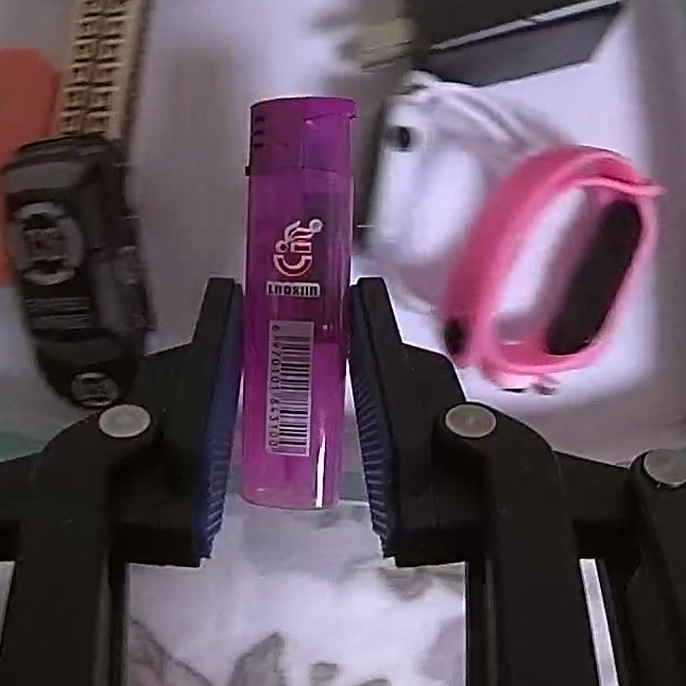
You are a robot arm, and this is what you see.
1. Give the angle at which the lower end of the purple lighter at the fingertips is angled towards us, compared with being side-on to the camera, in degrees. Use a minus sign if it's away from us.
-7
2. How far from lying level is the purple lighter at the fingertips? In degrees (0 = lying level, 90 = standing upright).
8°.
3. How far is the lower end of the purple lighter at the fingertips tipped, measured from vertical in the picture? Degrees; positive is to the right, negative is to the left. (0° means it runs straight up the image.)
-2
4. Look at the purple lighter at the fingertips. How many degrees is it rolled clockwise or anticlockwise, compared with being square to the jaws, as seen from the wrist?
2° clockwise.
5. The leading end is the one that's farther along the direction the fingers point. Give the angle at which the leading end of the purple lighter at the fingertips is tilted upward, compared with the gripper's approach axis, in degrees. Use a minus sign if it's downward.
66
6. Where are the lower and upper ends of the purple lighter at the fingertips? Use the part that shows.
(288, 508) and (301, 96)
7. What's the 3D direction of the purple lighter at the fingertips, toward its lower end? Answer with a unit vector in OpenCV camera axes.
[-0.03, 0.98, 0.17]
